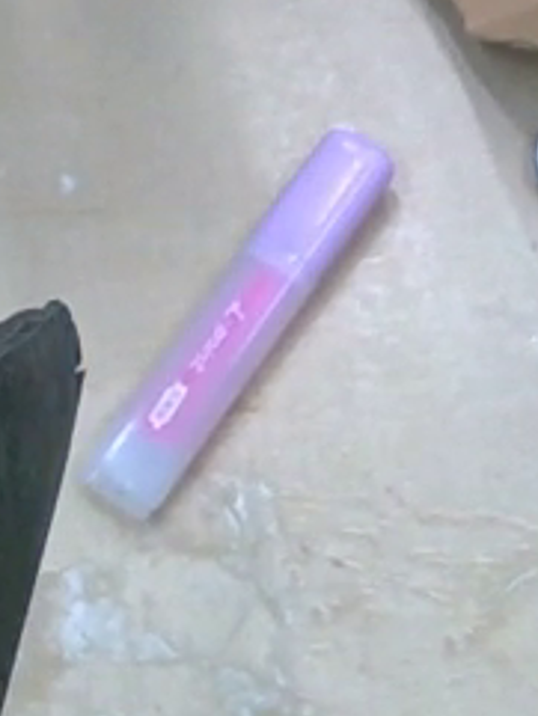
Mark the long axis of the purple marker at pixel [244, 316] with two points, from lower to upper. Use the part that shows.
[110, 506] and [368, 139]
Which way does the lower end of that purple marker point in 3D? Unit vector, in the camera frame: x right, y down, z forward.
x=-0.56, y=0.82, z=-0.14
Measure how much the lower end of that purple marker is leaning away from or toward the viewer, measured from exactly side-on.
9° toward.
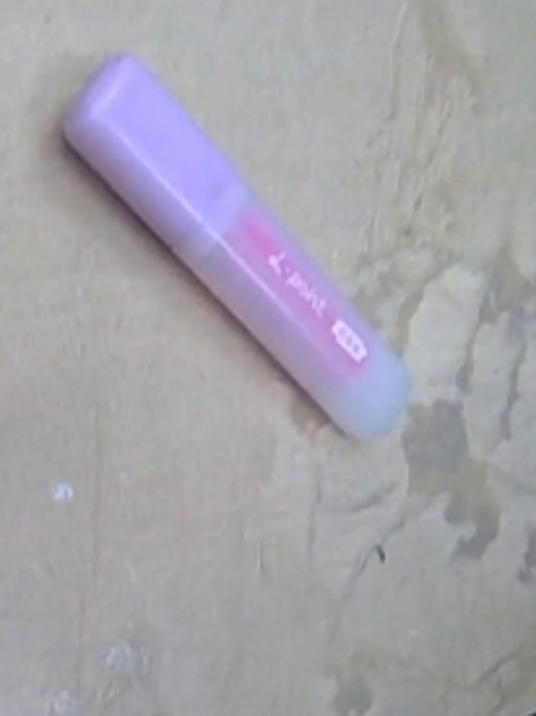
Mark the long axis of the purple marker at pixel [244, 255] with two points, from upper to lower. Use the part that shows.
[89, 82] and [397, 426]
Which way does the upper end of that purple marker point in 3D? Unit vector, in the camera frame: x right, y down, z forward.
x=-0.60, y=-0.65, z=-0.46
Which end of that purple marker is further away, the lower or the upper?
Lower.
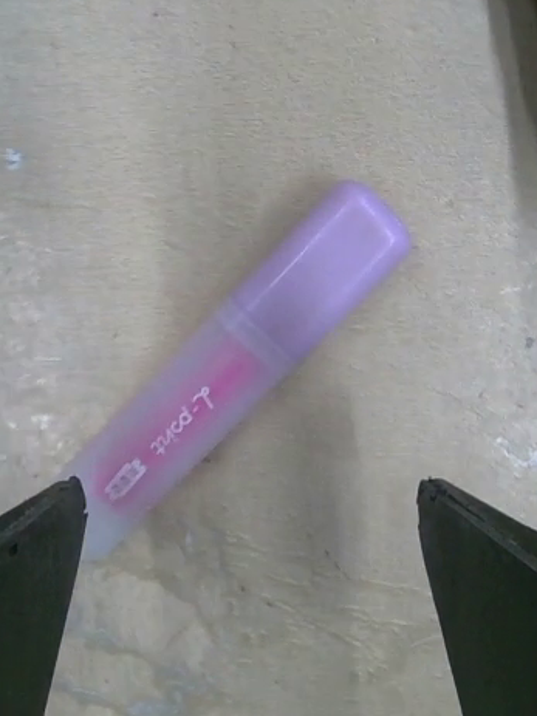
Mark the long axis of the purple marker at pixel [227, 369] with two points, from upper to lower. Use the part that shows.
[385, 205] and [64, 539]
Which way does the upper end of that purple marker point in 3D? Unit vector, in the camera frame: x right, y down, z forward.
x=0.69, y=-0.70, z=-0.18
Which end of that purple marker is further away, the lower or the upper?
Lower.
